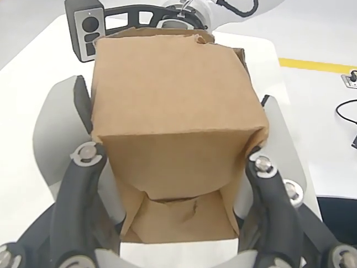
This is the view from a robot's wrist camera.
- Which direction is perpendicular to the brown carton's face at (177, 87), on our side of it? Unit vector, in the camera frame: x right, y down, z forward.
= [0.01, -0.54, -0.84]
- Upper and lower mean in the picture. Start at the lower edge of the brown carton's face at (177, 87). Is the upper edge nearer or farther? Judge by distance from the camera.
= Farther.
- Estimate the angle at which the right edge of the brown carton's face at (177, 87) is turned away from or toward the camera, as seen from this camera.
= 0 deg.
